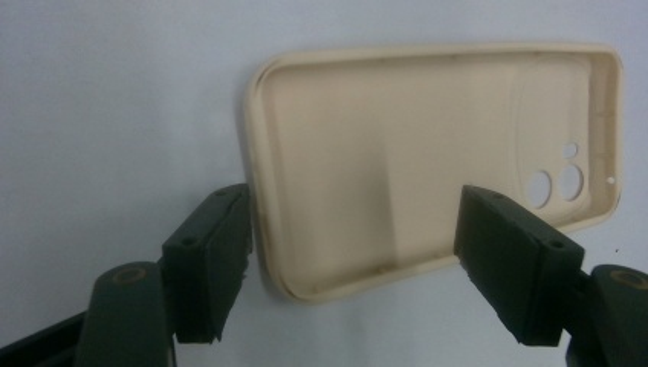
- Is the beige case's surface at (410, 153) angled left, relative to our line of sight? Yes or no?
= No
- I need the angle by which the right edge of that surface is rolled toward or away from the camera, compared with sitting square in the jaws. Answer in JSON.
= {"direction": "away", "degrees": 19}
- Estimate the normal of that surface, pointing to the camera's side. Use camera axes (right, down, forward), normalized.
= x=0.33, y=0.12, z=-0.94
